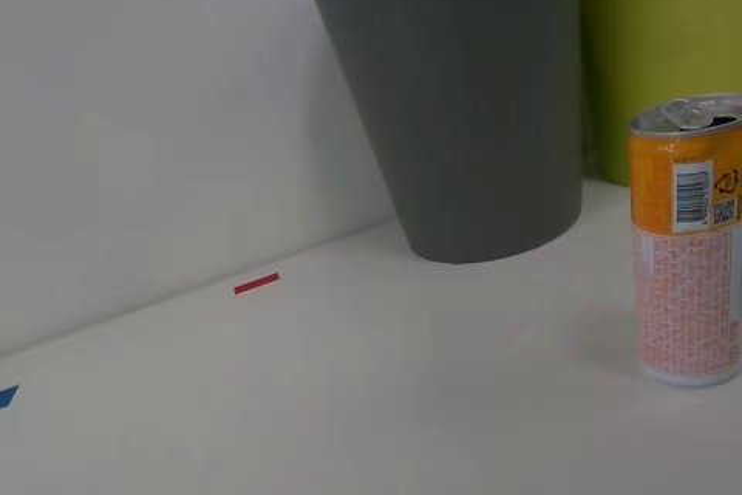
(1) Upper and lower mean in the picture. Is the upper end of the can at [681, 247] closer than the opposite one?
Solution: yes
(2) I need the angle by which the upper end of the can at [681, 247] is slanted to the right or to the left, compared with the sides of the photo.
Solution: left by 3 degrees
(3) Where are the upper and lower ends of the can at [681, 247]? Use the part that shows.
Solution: [673, 100] and [688, 385]
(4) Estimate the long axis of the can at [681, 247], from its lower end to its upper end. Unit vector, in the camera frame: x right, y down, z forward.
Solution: [-0.30, -0.90, -0.33]
